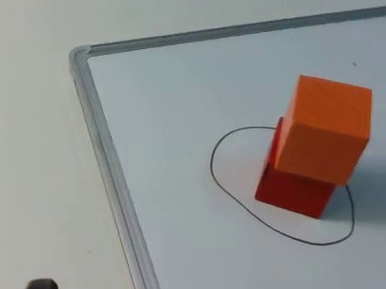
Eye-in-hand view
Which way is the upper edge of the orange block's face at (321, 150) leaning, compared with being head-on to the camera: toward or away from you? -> Toward me
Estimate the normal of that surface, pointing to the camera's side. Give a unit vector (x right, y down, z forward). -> (-0.24, 0.69, -0.69)
